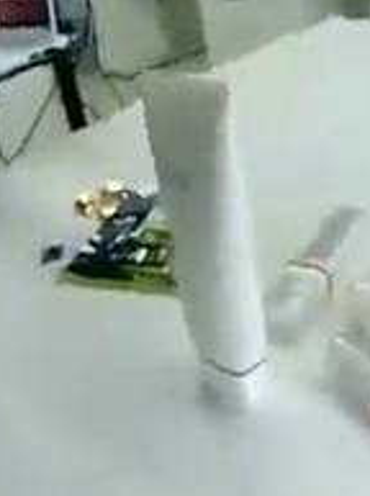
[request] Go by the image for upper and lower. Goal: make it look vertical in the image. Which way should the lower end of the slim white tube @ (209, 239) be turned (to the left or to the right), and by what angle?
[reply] turn it 12 deg to the left
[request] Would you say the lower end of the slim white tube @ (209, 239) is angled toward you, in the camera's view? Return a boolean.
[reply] false
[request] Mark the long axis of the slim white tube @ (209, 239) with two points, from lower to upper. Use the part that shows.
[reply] (246, 406) and (174, 72)
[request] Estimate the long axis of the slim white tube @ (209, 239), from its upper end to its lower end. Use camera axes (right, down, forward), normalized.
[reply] [0.20, 0.85, 0.49]
